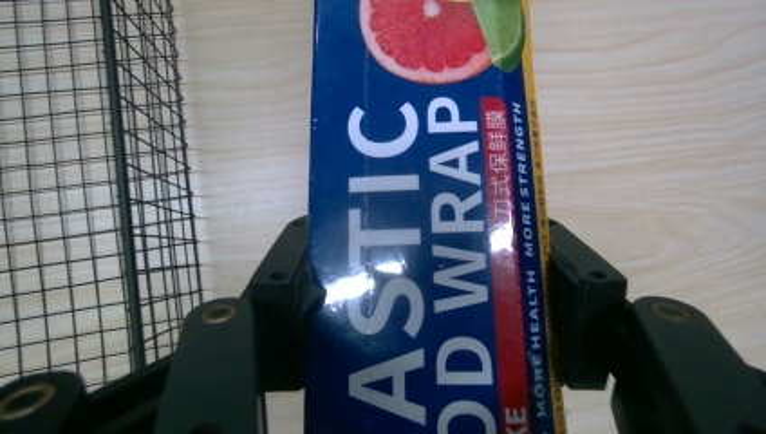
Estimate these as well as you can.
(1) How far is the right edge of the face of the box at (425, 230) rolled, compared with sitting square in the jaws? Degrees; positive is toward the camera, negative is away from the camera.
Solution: 3
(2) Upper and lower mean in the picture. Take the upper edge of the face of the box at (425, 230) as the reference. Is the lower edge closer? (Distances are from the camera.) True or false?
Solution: true
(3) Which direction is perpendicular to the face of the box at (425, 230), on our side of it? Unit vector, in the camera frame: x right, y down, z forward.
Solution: [-0.05, -0.20, -0.98]
